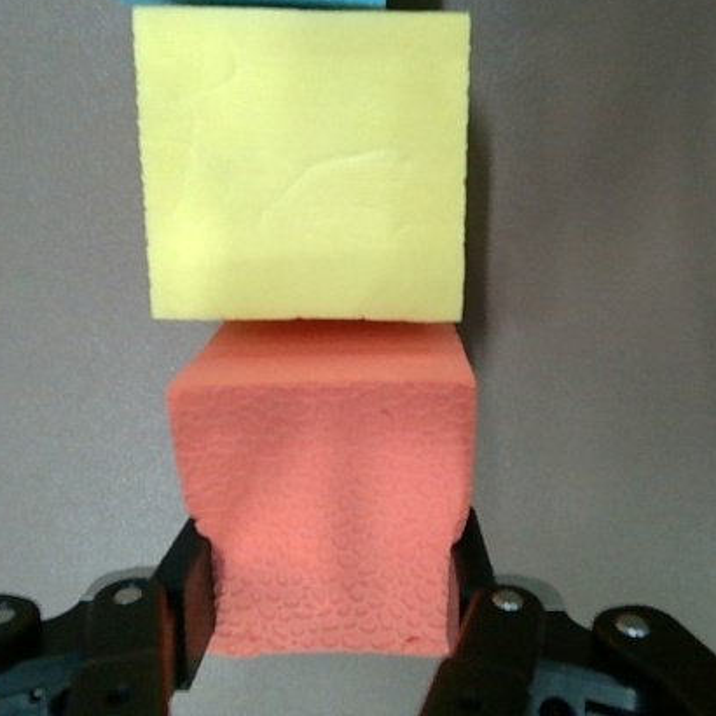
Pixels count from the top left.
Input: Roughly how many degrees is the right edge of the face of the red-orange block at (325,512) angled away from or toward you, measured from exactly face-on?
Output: Toward me by 4 deg.
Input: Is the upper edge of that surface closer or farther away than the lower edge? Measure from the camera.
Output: Closer.
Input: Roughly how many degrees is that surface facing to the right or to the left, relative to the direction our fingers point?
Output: To the right by 1 deg.
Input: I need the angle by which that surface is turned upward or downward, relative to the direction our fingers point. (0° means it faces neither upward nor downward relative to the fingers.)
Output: Downward by 6 deg.
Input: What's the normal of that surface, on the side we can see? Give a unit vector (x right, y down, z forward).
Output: (-0.01, 0.27, -0.96)
